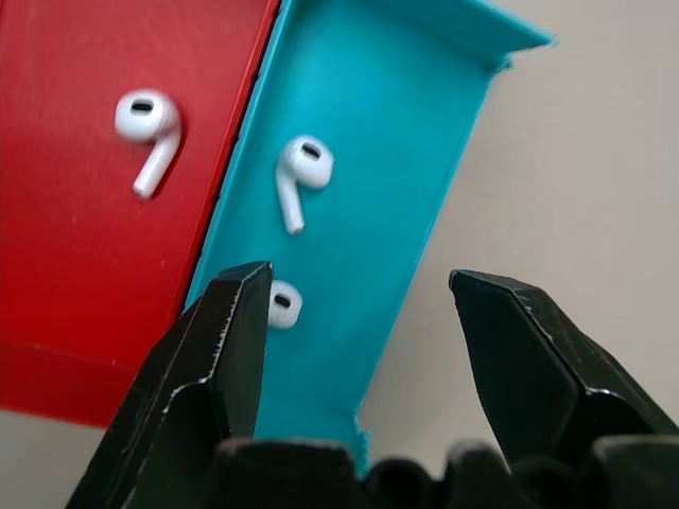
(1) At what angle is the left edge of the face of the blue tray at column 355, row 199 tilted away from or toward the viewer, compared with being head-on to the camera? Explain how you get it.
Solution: Normal (right, down, forward): [0.19, 0.20, -0.96]
Result: toward the viewer by 13°
